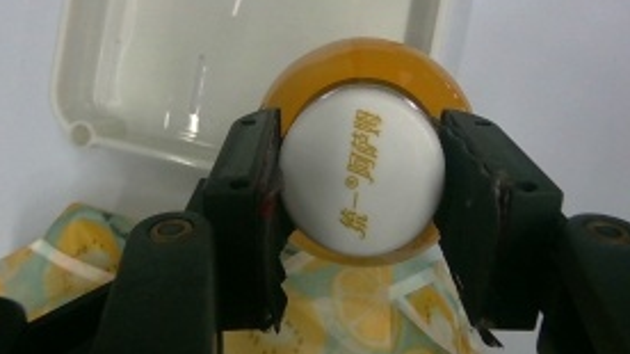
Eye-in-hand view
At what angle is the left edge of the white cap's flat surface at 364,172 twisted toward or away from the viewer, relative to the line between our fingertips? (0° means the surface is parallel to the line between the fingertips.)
7 degrees away
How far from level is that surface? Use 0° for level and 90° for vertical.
2 degrees
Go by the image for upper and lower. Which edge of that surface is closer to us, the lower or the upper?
Upper
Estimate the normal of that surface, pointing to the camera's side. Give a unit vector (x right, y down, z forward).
(-0.12, 0.17, -0.98)
